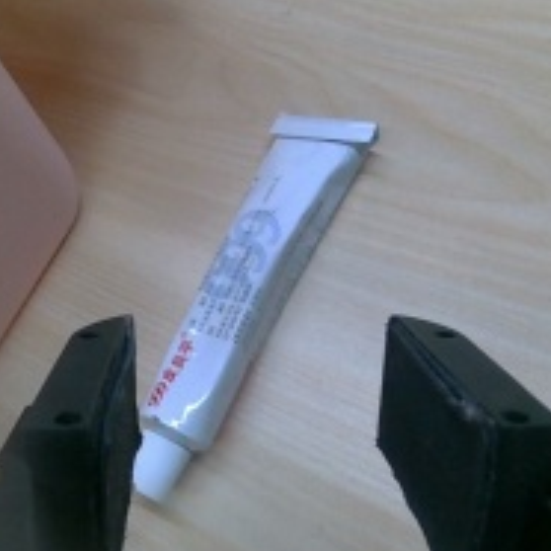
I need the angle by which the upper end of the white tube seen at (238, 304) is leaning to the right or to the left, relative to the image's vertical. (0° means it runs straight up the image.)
to the right by 27 degrees

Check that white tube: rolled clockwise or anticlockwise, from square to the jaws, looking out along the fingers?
clockwise

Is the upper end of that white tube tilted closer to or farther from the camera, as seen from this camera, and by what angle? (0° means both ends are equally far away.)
farther from the camera by 22 degrees

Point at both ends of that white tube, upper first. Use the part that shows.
(339, 106) and (140, 494)

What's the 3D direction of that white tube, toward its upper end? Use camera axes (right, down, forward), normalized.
[0.41, -0.82, 0.39]

